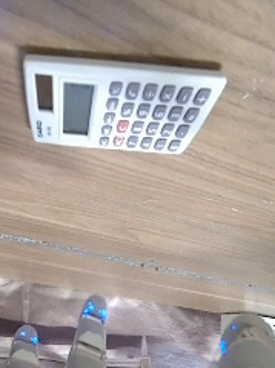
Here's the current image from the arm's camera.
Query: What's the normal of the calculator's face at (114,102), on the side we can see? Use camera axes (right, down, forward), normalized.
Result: [0.00, 0.87, -0.49]
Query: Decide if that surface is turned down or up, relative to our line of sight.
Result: down
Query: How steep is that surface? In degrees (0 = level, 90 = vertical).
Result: 4°
